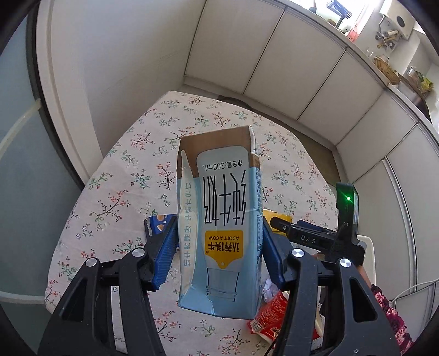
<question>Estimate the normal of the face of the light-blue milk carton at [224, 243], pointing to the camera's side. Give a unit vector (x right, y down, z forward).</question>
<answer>[-0.37, -0.26, -0.89]</answer>
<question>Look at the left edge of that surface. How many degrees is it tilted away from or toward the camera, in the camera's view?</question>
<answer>Away from the camera by 20°.</answer>
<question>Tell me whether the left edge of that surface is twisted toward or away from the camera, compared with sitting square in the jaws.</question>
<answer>Away from the camera.</answer>
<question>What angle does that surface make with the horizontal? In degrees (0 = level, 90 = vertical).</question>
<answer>43°.</answer>
